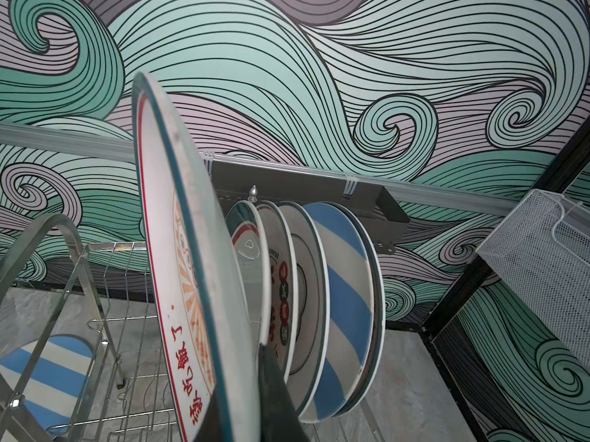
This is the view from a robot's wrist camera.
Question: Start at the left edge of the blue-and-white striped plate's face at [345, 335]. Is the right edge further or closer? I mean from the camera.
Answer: closer

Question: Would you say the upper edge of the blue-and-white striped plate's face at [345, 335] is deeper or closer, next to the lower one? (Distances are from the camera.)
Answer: deeper

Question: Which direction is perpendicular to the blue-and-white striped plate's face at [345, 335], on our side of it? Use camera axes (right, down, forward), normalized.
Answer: [-0.85, -0.28, -0.45]

